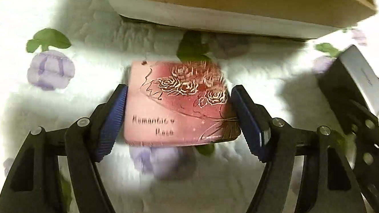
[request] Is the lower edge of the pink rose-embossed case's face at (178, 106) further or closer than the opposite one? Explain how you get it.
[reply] Normal (right, down, forward): x=0.11, y=-0.29, z=-0.95
Result: closer
